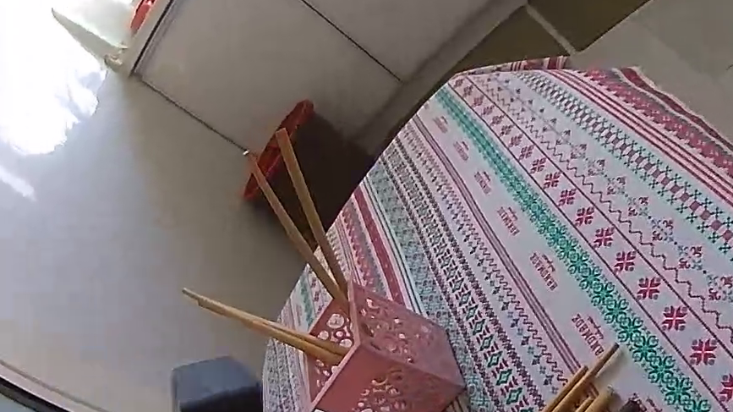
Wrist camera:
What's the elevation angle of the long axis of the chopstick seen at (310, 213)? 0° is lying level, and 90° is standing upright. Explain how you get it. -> Ends: lower (348, 296); upper (279, 128)
Axis, upper to lower (right, down, forward): x=0.39, y=0.91, z=0.16
Up: x=-0.80, y=-0.46, z=-0.38
Result: 53°
